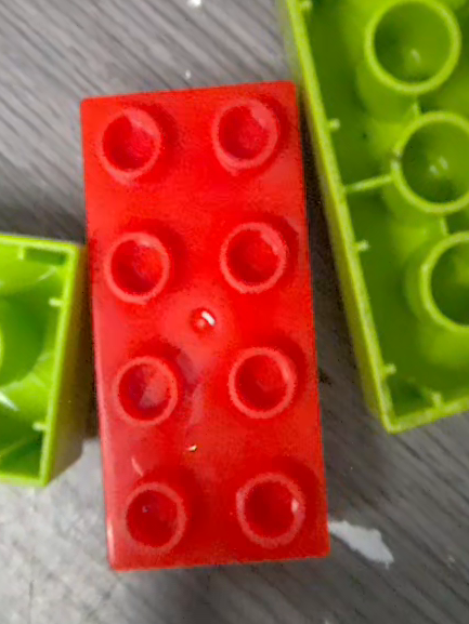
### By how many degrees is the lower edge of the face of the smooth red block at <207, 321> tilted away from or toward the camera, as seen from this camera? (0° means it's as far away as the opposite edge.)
Away by 1 degree.

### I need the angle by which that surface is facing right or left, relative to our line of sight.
Left by 4 degrees.

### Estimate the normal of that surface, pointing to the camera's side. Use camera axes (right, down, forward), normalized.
x=-0.04, y=0.01, z=-1.00

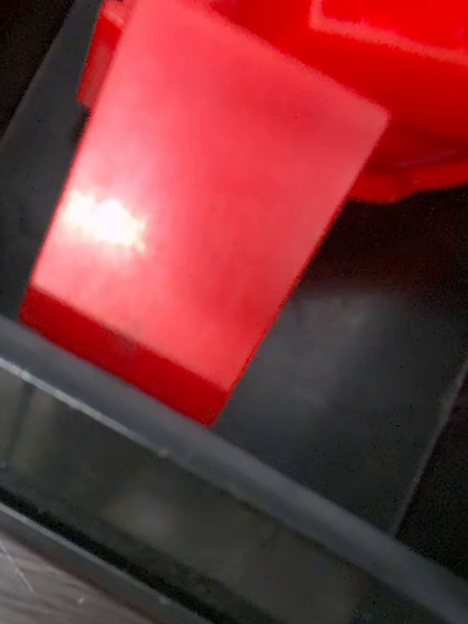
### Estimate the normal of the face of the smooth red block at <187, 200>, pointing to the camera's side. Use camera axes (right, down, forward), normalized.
x=0.06, y=0.11, z=-0.99

